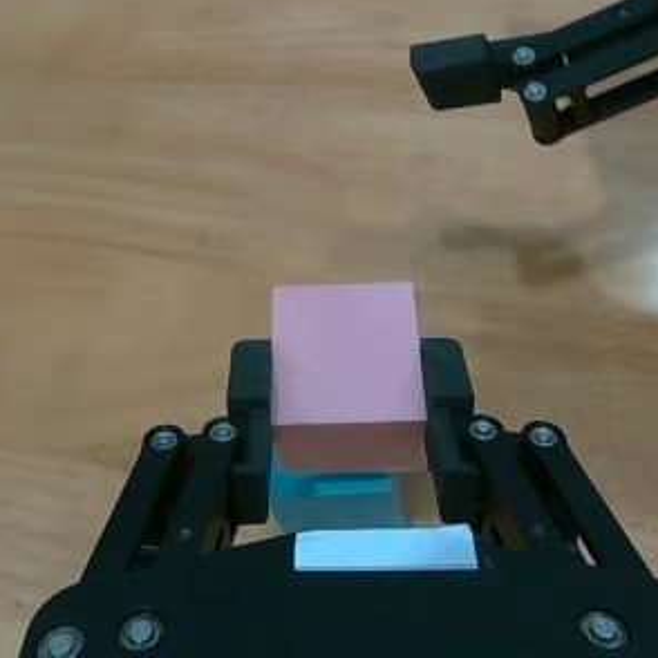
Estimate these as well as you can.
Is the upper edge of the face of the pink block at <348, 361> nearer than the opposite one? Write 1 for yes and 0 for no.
0

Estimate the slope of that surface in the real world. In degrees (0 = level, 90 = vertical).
6°

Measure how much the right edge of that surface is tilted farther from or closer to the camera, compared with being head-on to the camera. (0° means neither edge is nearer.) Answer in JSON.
{"direction": "closer", "degrees": 2}

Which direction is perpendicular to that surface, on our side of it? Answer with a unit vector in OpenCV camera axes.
x=-0.05, y=-0.45, z=-0.89

